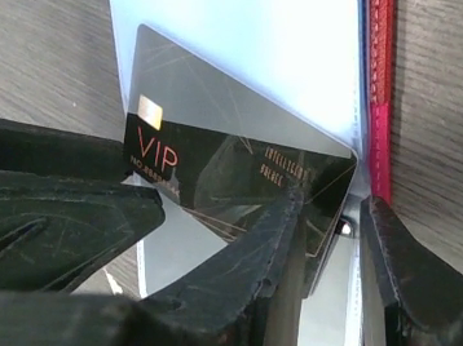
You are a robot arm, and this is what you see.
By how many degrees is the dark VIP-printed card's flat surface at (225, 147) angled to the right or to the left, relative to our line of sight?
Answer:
left by 43°
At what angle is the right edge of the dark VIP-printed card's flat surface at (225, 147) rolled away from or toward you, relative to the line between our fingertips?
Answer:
toward by 31°
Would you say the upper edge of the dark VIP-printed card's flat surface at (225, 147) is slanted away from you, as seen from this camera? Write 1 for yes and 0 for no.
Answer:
0
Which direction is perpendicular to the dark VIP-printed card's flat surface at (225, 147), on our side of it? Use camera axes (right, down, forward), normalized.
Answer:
[-0.66, 0.20, -0.72]
